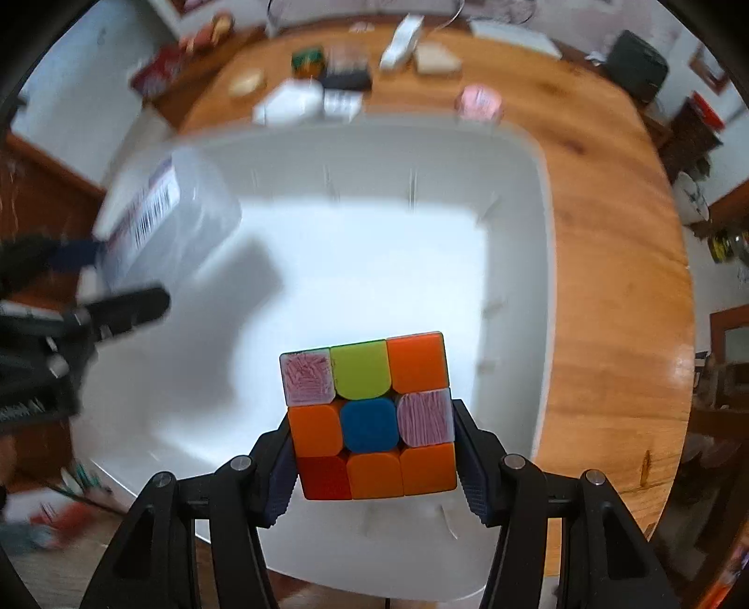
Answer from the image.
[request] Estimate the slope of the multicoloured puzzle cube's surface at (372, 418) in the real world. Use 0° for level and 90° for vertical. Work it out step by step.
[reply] Normal (right, down, forward): (-0.07, -0.13, -0.99)
Up: (-0.11, -0.21, -0.97)
Result: 5°.
